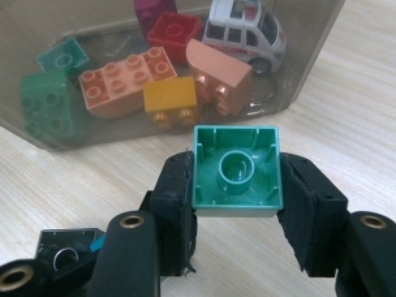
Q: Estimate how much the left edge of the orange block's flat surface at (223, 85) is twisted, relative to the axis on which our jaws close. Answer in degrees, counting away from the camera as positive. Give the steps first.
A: Normal (right, down, forward): (0.11, 0.89, -0.44)
Line between the fingertips: (1.00, 0.00, -0.04)
Result: -8
